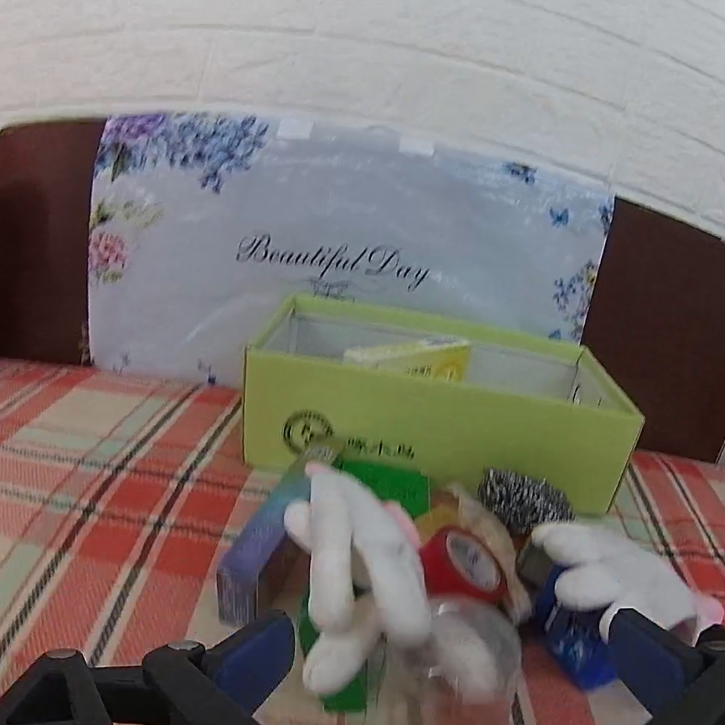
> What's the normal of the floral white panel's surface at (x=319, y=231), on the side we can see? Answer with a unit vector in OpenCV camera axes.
x=-0.05, y=0.30, z=-0.95
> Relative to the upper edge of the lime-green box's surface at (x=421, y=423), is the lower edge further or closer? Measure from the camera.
Further.
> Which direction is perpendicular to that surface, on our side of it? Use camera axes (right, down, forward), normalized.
x=-0.09, y=0.36, z=-0.93
